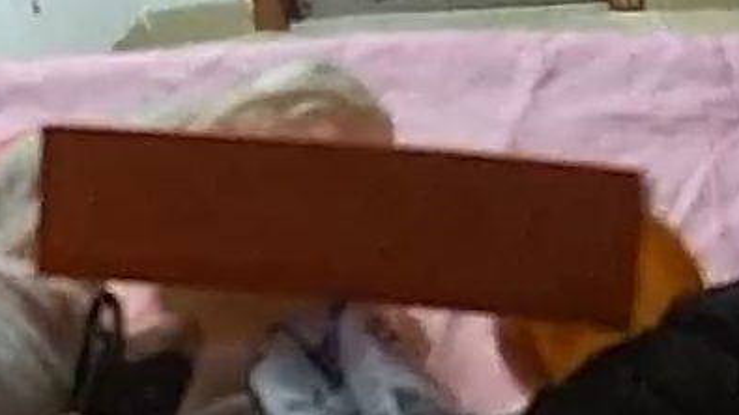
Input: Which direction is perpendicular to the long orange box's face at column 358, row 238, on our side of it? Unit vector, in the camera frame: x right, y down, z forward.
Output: x=-0.03, y=-0.06, z=-1.00
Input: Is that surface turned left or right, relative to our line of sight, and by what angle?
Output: 2° left
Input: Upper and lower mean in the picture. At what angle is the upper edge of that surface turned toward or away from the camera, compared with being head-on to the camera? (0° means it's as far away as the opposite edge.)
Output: 2° away
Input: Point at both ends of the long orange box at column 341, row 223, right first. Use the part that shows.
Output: column 640, row 256 and column 39, row 202
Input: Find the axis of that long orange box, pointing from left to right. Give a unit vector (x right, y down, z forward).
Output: x=1.00, y=0.08, z=-0.04
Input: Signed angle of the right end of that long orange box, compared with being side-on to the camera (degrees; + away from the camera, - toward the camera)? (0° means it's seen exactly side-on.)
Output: -4
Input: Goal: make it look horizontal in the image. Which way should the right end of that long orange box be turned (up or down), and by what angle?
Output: Turn it 5° up
